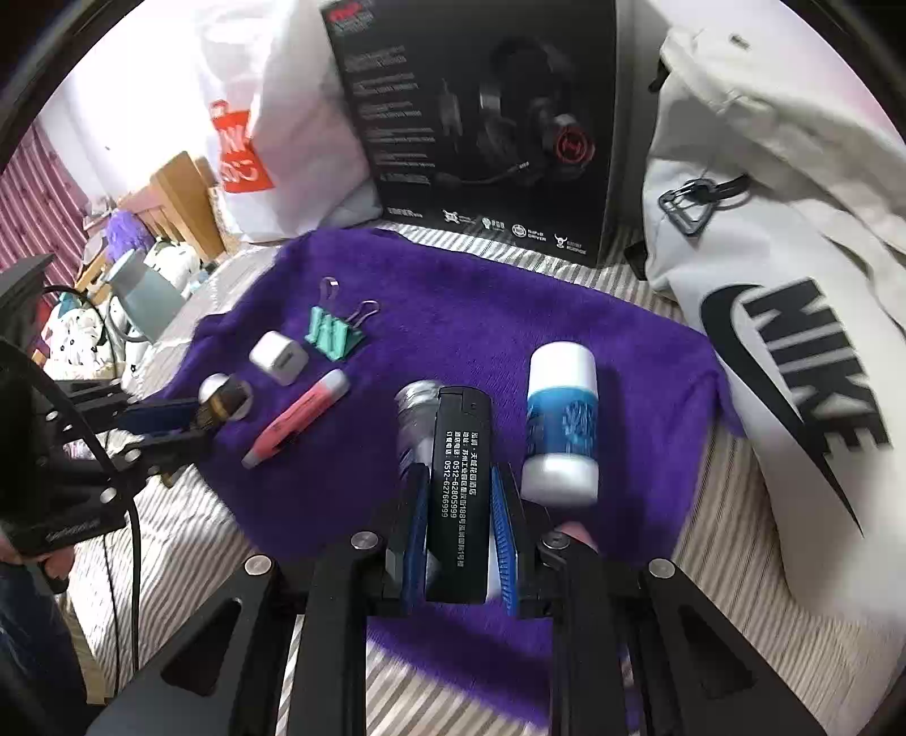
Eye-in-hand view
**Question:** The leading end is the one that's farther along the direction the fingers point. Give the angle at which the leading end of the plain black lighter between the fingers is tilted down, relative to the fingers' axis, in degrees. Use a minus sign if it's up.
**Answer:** -47

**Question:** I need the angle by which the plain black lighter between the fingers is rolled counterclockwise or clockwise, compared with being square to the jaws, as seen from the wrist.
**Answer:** 2 degrees clockwise

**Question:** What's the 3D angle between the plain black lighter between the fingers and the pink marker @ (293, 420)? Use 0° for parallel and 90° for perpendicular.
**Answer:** 46 degrees

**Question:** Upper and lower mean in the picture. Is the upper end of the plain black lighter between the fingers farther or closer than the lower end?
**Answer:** Farther

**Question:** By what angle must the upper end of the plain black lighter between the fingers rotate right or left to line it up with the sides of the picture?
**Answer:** Turn it 1 degree left

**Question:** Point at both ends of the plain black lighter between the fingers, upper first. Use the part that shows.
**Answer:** (462, 385) and (457, 603)

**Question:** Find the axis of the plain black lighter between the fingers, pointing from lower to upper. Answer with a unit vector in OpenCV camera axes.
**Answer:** (0.04, -0.85, 0.52)

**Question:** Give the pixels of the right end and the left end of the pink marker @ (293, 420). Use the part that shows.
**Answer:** (345, 375) and (244, 466)

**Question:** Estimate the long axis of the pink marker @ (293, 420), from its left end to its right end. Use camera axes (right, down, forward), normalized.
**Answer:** (0.74, -0.63, 0.25)

